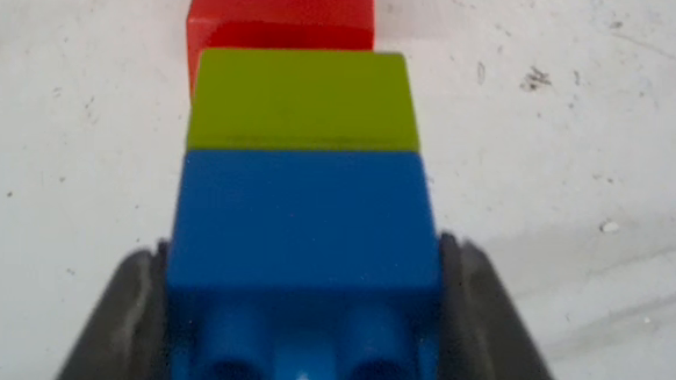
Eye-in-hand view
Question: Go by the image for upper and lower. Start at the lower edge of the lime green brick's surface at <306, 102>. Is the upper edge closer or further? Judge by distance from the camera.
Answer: Further.

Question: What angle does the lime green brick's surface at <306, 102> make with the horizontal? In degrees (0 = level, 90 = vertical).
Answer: 88°.

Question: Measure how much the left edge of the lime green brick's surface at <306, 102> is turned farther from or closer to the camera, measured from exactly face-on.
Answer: Closer to the camera by 1°.

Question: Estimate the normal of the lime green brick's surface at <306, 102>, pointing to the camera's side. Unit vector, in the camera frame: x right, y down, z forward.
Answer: [0.04, -0.66, -0.75]

